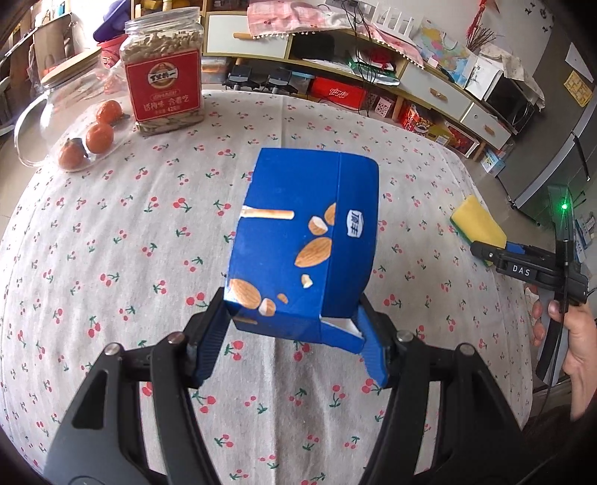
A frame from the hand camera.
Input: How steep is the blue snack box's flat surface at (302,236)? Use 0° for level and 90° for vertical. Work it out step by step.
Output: Normal (right, down, forward): x=-0.15, y=-0.36, z=-0.92
Up: x=0.23, y=-0.47, z=-0.85
Result: 23°
